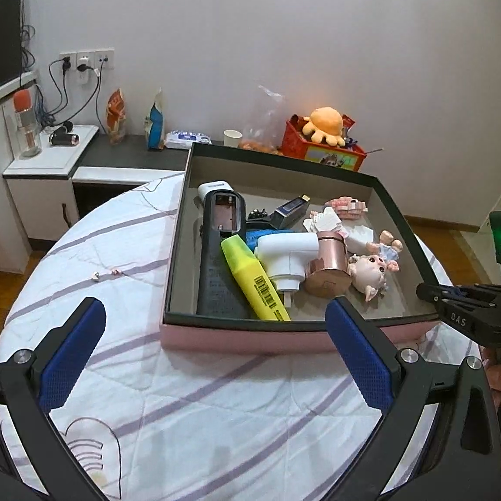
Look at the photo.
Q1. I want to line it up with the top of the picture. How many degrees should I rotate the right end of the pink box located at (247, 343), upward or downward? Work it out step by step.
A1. Ends: right (335, 342); left (159, 335)
Result: turn it upward by 2 degrees

